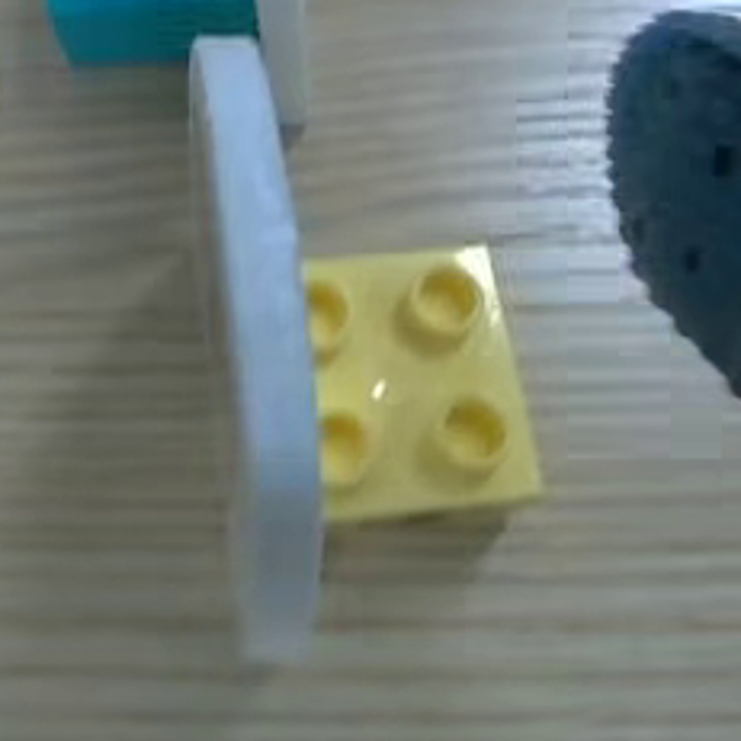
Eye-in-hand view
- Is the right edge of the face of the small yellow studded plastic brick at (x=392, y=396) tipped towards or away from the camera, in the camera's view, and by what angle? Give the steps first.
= Normal (right, down, forward): x=0.03, y=-0.19, z=-0.98
Result: away from the camera by 3 degrees
